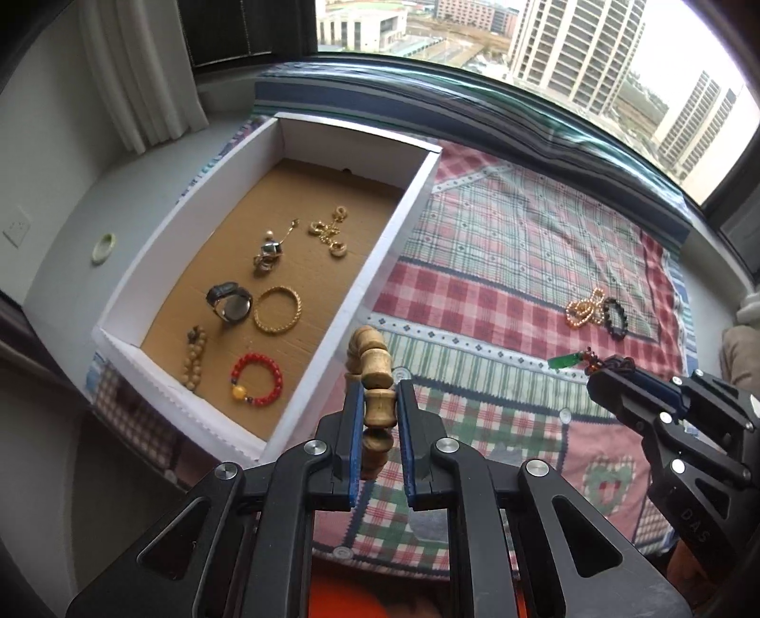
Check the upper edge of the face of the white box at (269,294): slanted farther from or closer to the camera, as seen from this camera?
Farther.
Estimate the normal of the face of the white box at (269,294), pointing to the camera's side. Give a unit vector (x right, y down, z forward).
[0.06, -0.41, -0.91]
